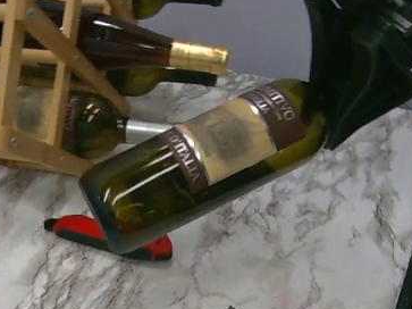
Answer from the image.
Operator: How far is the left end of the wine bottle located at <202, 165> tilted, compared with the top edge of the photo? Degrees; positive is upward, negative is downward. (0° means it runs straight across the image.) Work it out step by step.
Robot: Ends: left <97, 222>; right <321, 101>
Result: -28
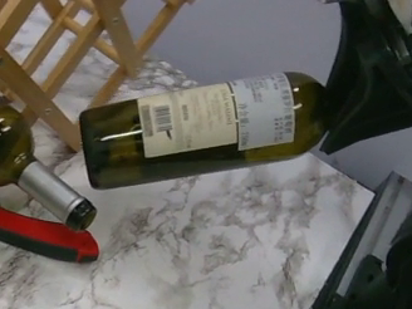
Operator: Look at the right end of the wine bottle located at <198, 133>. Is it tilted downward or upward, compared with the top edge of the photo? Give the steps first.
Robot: Ends: right <325, 111>; left <83, 153>
Result: up
